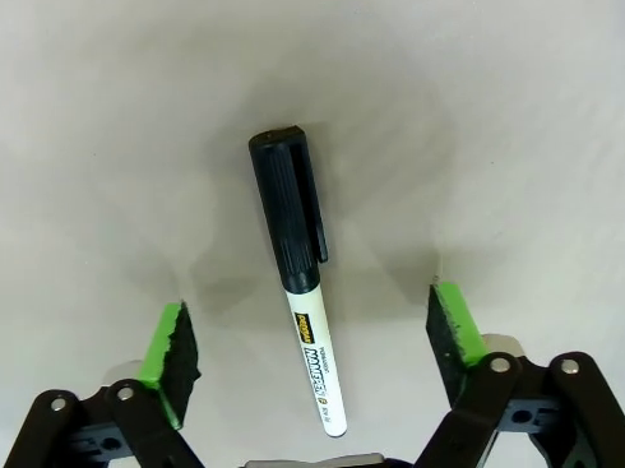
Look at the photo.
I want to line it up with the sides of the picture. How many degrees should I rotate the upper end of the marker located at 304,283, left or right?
turn it 11° right
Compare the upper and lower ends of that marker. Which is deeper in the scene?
lower
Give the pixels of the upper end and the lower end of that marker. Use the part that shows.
275,130 and 334,437
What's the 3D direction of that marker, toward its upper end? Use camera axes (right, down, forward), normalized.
(-0.14, -0.83, -0.54)
